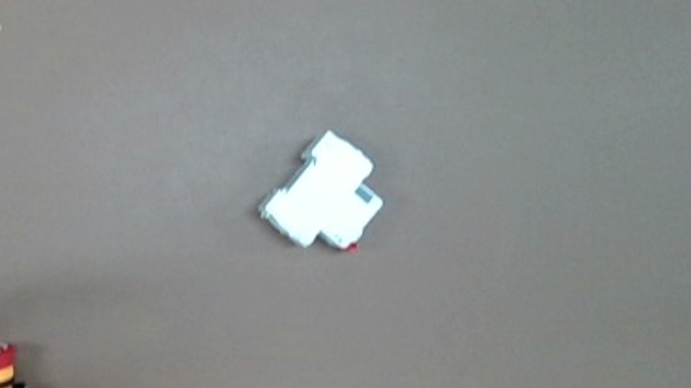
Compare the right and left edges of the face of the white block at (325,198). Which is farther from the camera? right
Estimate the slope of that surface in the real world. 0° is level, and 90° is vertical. 0 degrees
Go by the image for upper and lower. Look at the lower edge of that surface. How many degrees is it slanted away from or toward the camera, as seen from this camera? 0 degrees
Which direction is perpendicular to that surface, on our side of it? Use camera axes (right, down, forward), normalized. [0.28, -0.01, -0.96]
